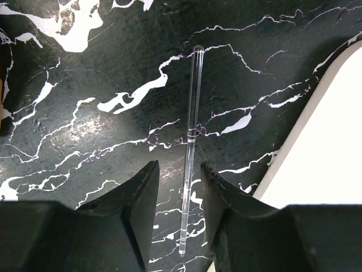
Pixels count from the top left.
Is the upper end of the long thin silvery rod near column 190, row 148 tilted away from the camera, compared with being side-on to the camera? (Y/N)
N

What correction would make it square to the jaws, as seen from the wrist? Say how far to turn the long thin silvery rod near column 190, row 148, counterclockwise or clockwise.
turn it 3 degrees counterclockwise

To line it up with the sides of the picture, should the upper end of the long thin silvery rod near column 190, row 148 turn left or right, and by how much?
turn it 5 degrees left

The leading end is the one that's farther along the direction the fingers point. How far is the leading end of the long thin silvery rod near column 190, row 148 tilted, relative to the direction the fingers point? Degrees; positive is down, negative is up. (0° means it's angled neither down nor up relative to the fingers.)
-65

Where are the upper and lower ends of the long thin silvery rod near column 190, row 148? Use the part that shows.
column 198, row 45 and column 181, row 256

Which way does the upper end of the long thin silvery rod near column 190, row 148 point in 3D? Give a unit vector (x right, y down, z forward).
[0.05, -0.91, -0.41]

